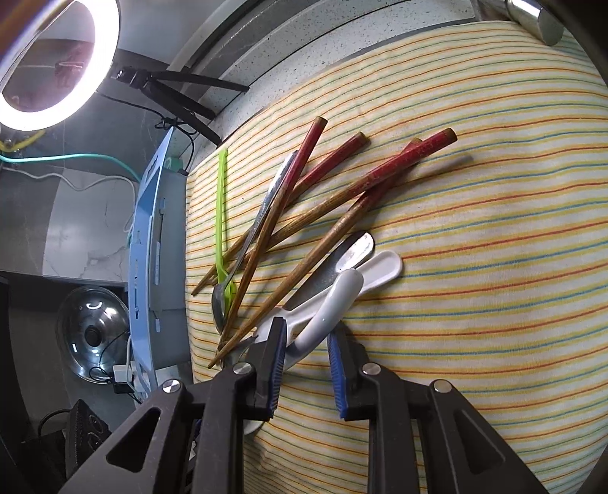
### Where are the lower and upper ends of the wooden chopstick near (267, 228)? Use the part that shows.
(221, 344) and (322, 118)

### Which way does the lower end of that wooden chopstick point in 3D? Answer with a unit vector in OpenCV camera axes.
x=-0.44, y=0.83, z=0.34

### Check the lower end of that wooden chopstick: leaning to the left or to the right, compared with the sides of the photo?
Left

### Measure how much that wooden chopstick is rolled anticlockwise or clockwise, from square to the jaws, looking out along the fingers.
26 degrees clockwise

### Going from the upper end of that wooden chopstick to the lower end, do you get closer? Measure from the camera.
Nope

